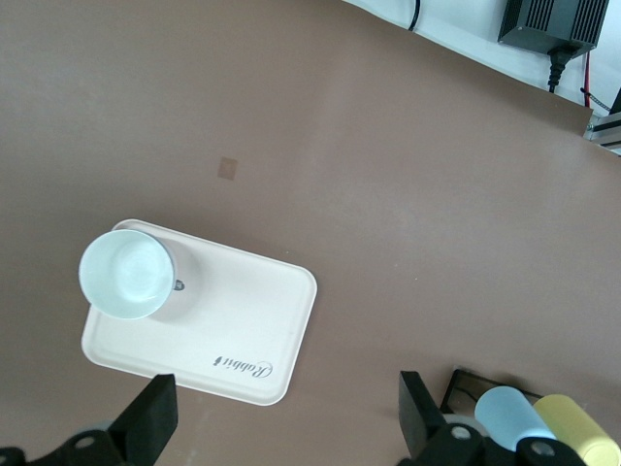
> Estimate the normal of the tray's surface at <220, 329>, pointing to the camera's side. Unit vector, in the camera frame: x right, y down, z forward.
[0.06, 0.07, -1.00]
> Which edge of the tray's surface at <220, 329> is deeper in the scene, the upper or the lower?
The lower edge.
